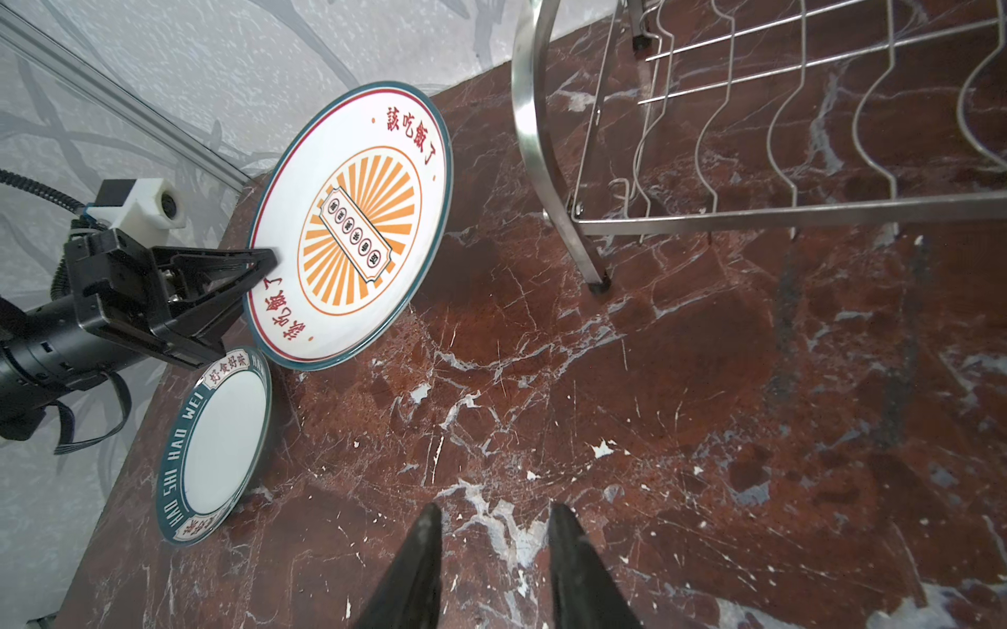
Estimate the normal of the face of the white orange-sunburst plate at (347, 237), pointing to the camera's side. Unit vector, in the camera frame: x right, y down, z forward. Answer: x=-0.41, y=-0.24, z=-0.88
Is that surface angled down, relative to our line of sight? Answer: No
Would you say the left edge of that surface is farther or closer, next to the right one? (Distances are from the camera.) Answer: Farther
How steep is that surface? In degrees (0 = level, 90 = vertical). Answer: 9°
